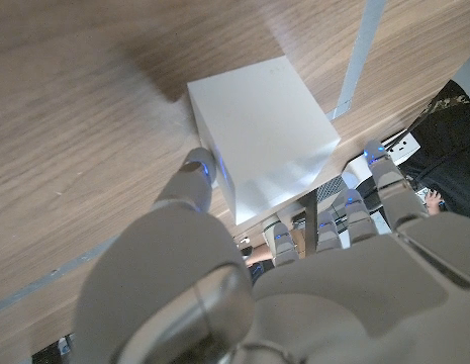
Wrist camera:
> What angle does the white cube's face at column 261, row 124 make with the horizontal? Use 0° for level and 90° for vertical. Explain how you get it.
Normal (right, down, forward): [-0.05, -0.44, -0.90]
Up: [0.41, 0.82, -0.40]
Result: 89°
